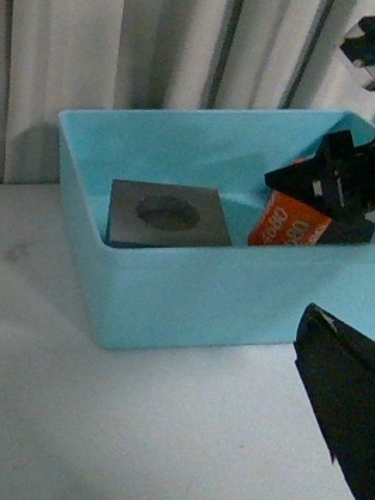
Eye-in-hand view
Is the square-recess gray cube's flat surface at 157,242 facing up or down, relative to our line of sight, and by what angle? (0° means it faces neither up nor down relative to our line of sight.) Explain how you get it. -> Normal (right, down, forward): x=0.21, y=-0.78, z=-0.59
Result: up by 53°
